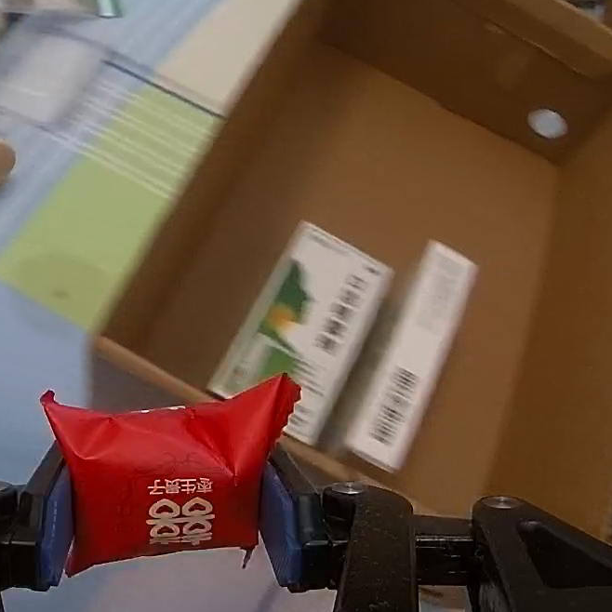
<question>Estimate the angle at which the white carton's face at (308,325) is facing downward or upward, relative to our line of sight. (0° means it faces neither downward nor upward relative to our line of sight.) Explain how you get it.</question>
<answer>Normal (right, down, forward): [0.26, -0.41, -0.87]
Result: up by 24 degrees</answer>
